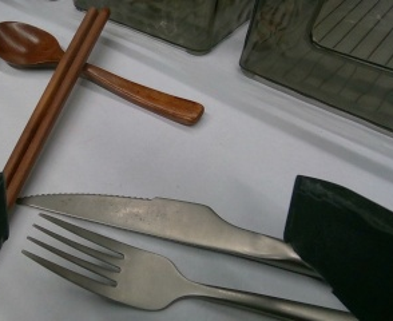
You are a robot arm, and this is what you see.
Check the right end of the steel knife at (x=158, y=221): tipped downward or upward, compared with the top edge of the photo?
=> Down.
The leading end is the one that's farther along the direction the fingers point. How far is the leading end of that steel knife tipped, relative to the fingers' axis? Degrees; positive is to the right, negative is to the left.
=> -71
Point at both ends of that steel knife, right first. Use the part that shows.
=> (x=322, y=256) and (x=20, y=191)
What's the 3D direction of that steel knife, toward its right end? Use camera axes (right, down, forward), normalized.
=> [0.99, 0.15, -0.02]
